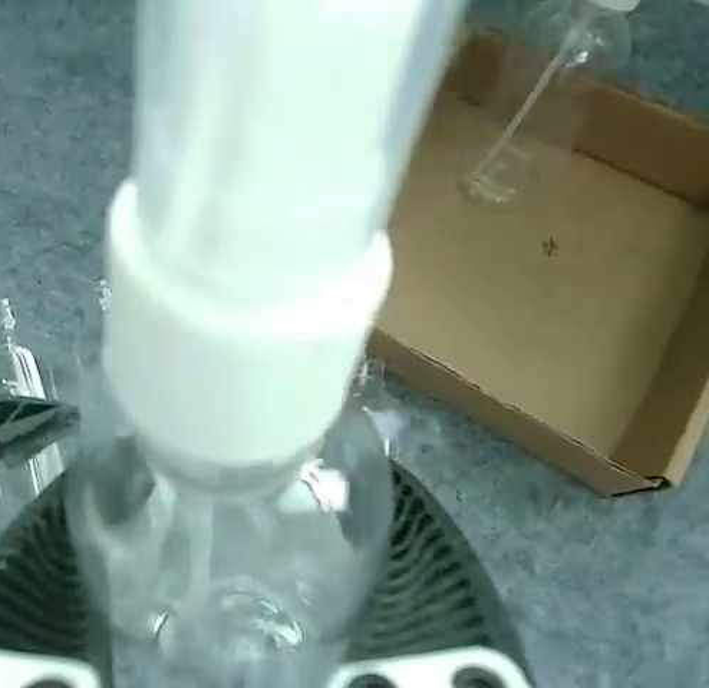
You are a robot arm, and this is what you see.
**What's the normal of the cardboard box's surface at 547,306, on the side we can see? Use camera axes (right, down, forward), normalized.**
x=0.11, y=-0.34, z=-0.93

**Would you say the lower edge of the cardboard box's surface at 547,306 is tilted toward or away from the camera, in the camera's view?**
toward

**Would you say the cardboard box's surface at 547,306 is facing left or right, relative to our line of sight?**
right

